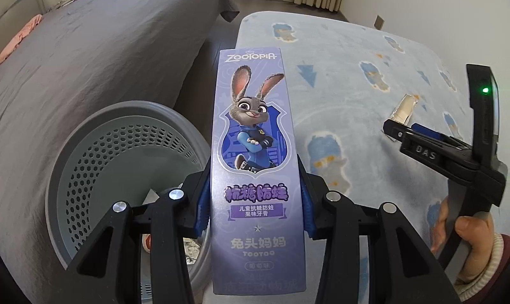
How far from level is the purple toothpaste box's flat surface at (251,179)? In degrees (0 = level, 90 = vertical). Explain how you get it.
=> Normal (right, down, forward): [0.02, -0.32, -0.95]
Up: [0.08, -0.44, -0.89]
Result: 9 degrees
